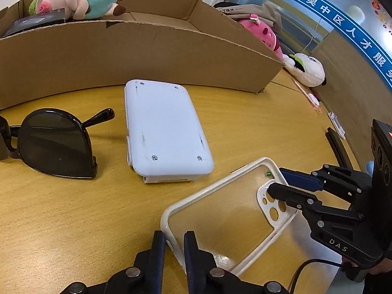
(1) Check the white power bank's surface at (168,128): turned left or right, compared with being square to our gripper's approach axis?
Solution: Right.
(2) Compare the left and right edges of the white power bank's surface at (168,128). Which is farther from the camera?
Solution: Right.
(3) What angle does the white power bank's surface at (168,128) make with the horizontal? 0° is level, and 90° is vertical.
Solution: 1 degree.
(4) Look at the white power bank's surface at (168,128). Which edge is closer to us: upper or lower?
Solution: Lower.
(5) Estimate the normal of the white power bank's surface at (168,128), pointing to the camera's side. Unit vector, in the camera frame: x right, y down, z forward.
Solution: [0.40, -0.55, -0.73]
